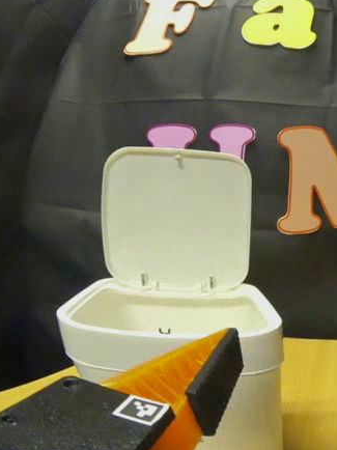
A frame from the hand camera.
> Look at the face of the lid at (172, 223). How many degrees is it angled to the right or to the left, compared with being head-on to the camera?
left by 5°
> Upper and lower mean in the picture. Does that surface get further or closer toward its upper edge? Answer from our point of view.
closer
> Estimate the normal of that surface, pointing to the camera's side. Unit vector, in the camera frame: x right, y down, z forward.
(-0.09, 0.25, -0.96)
